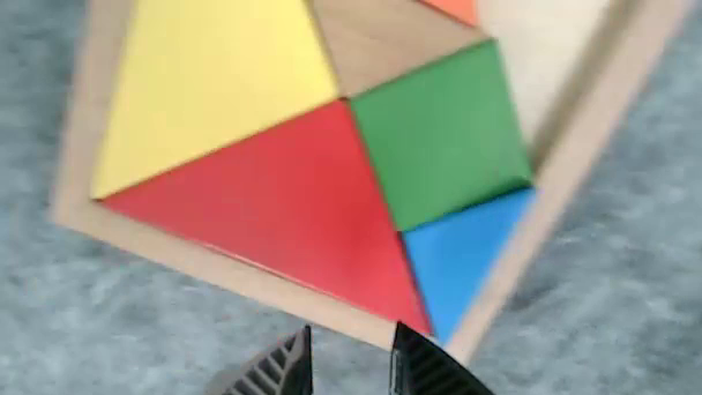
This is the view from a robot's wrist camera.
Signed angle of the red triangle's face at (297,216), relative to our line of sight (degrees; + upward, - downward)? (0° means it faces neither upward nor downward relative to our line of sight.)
-21
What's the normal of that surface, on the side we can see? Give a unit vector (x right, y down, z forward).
x=0.01, y=0.32, z=-0.95
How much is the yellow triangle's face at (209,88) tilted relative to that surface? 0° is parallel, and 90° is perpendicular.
5 degrees
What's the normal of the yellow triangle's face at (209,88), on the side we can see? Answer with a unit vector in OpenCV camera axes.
x=-0.03, y=0.24, z=-0.97
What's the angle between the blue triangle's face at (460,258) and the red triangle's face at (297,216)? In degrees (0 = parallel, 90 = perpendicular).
0 degrees
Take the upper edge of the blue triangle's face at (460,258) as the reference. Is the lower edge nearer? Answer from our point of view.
no
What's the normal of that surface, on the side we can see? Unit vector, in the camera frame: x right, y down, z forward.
x=0.01, y=0.32, z=-0.95
